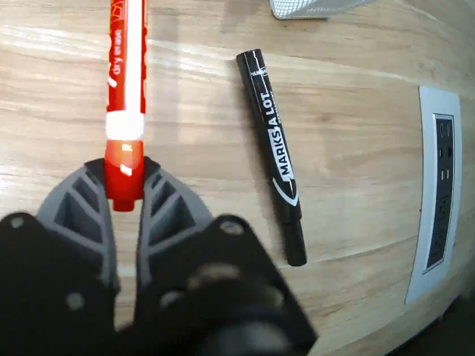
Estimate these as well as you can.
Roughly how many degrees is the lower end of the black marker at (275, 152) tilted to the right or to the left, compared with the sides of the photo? To the right by 14°
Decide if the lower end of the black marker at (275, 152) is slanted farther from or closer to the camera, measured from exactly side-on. Farther from the camera
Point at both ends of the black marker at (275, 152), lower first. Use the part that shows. (299, 265) and (246, 51)
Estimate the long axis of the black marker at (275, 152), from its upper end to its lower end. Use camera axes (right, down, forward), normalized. (0.21, 0.95, 0.22)
